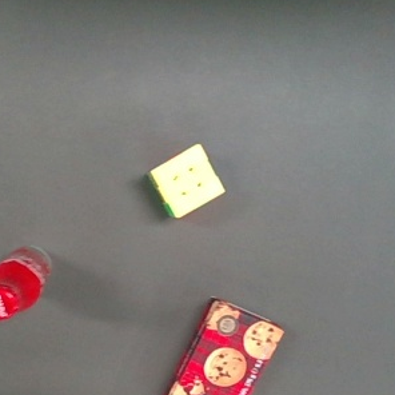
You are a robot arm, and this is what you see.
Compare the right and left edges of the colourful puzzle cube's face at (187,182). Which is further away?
right
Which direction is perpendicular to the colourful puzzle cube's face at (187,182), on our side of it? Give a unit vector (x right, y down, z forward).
(0.17, 0.00, -0.99)
